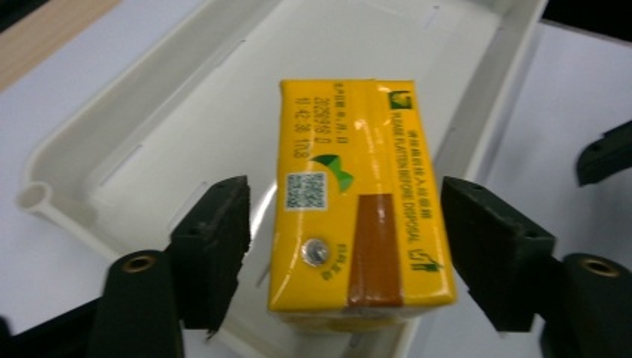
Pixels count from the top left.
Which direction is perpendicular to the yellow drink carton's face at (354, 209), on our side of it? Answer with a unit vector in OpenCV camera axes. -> x=0.00, y=-0.47, z=-0.88
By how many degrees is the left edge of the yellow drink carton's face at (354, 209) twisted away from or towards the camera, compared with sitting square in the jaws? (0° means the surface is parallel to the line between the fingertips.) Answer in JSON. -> {"direction": "none", "degrees": 0}
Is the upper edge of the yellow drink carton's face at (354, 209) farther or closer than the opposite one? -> Farther
